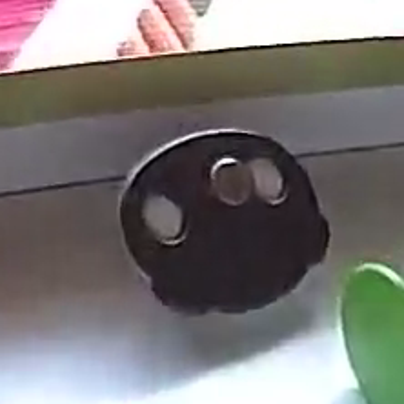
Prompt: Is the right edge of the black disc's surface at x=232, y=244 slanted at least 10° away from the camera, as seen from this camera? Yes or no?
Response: Yes.

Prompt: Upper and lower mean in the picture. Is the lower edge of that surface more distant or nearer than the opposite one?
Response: Nearer.

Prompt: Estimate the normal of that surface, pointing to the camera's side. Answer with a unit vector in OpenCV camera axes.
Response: [0.31, -0.35, -0.88]

